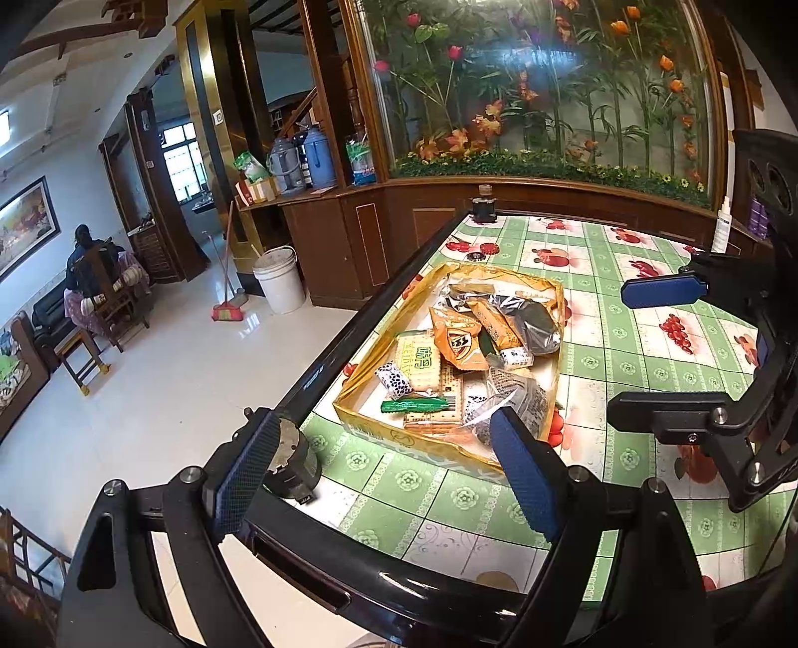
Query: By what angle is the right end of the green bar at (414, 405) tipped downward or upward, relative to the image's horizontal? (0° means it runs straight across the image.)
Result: 2 deg upward
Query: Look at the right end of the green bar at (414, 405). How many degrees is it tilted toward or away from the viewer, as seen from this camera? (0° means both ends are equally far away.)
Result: 7 deg toward the viewer
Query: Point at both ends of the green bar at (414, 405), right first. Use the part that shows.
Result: (447, 403) and (380, 406)
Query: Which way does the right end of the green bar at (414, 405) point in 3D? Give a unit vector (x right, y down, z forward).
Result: x=0.98, y=-0.08, z=-0.16
